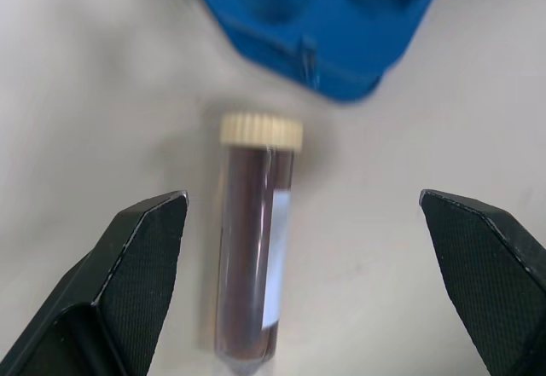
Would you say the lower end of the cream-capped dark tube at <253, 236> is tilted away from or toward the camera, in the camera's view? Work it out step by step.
Ends: lower <243, 375>; upper <262, 114>
Axis, upper to lower (right, down, forward): (-0.08, 0.99, 0.13)
Result: away
